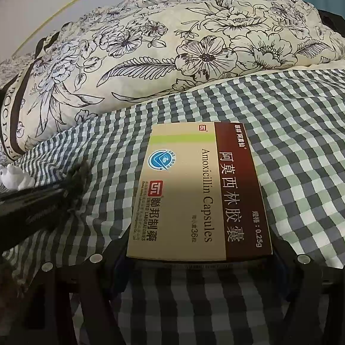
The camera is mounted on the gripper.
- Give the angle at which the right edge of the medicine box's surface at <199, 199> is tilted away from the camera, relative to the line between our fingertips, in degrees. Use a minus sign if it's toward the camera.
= -2
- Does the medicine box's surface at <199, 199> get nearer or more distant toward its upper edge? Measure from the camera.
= More distant
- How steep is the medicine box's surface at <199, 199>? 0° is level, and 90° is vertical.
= 13 degrees
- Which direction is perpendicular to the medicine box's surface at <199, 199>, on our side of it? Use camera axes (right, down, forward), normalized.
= x=-0.15, y=-0.60, z=-0.78
